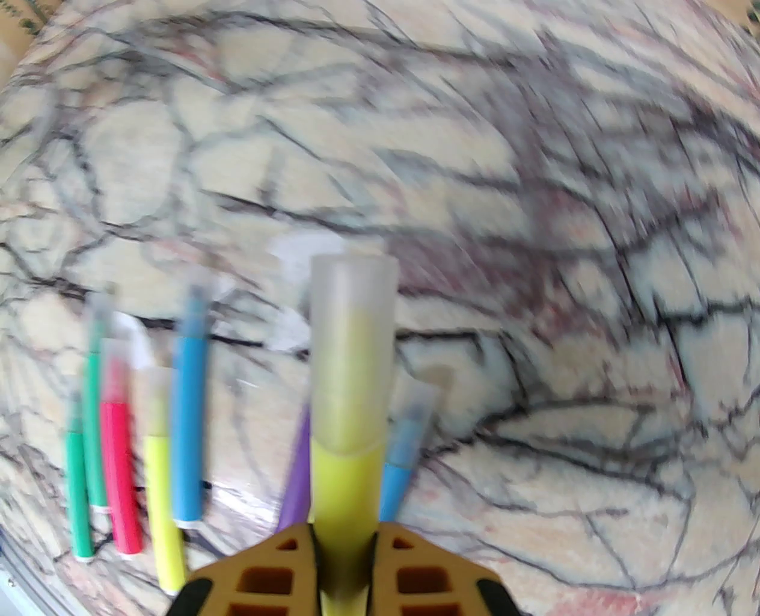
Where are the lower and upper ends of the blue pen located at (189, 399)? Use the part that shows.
(187, 528) and (202, 267)
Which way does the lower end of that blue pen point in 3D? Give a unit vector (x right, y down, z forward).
(-0.04, 0.98, -0.21)
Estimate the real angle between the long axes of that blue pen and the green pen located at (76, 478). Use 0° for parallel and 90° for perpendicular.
6 degrees.
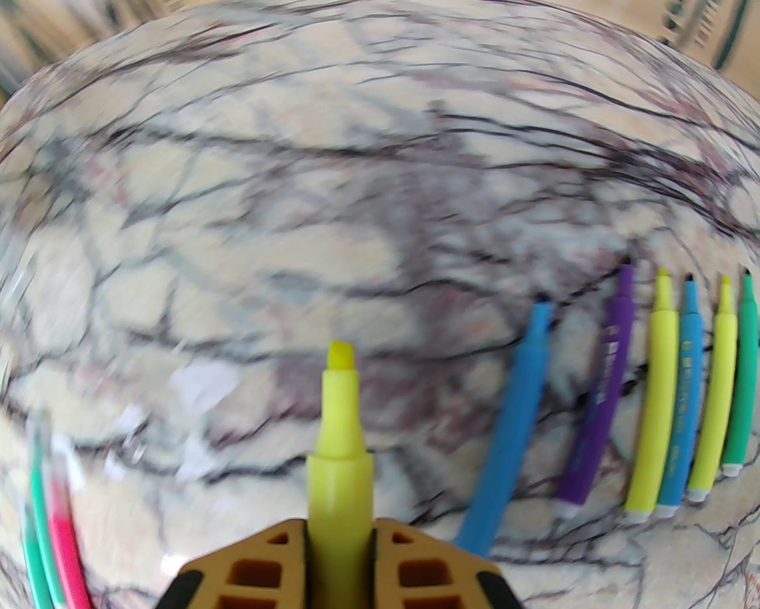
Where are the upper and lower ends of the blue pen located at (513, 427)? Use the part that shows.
(542, 295) and (469, 552)
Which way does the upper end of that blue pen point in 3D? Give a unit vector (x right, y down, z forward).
(0.30, -0.91, 0.29)
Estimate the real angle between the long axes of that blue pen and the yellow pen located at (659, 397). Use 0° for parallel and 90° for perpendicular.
4 degrees.
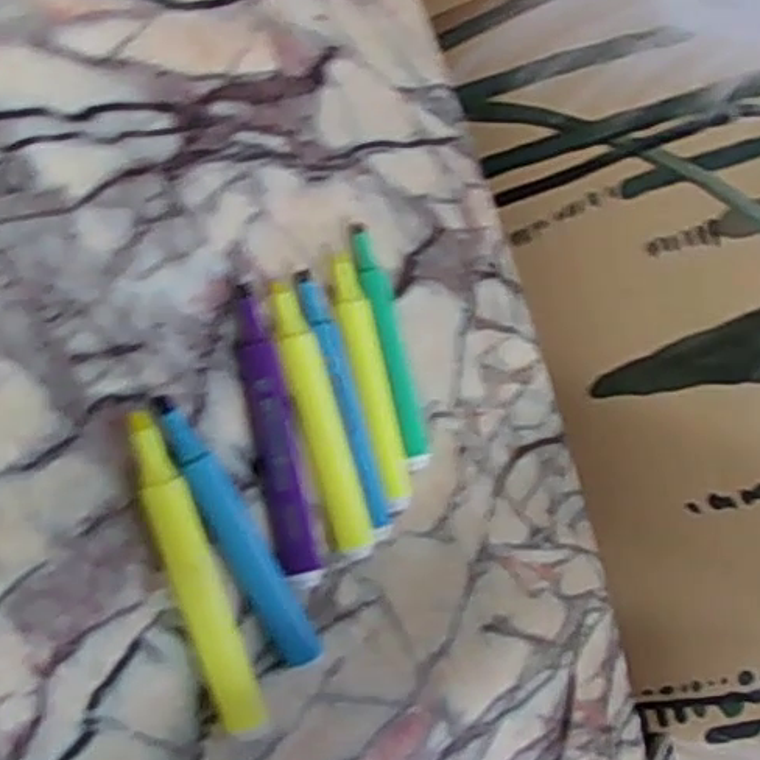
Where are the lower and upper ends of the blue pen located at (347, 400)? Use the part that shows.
(386, 529) and (306, 271)
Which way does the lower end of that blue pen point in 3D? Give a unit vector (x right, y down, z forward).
(0.30, 0.95, -0.04)
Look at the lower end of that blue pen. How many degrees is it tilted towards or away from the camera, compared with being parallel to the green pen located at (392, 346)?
3 degrees away.
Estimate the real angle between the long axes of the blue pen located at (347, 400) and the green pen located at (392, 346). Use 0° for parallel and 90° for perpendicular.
4 degrees.
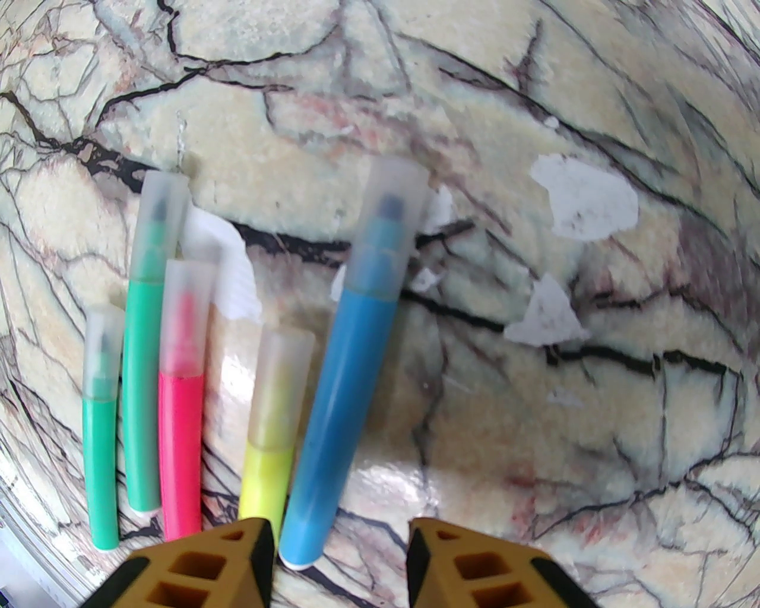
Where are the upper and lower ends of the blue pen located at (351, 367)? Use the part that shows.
(406, 159) and (293, 568)
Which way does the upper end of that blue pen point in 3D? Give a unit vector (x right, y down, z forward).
(0.26, -0.96, -0.07)
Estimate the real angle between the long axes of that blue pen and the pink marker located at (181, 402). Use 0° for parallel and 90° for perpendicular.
6 degrees.
